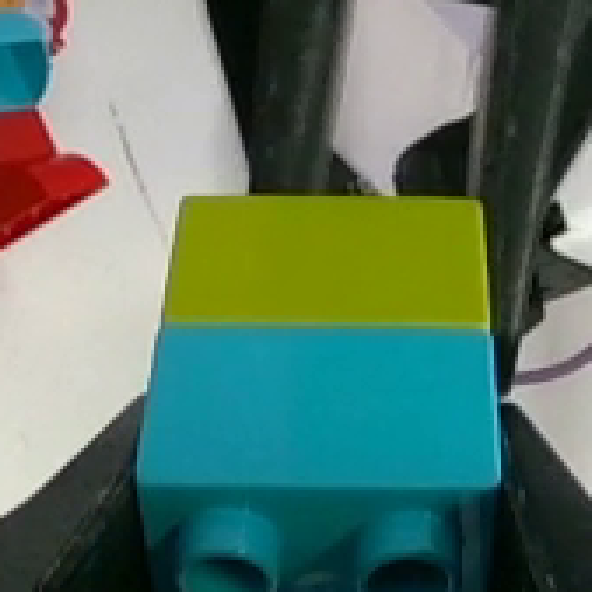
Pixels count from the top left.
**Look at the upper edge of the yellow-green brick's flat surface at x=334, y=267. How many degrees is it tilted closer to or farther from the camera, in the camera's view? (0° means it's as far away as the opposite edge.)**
Farther from the camera by 47 degrees

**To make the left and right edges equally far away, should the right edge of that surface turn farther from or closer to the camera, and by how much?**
0 degrees

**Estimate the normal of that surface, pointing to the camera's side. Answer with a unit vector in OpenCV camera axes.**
(-0.02, -0.72, -0.69)

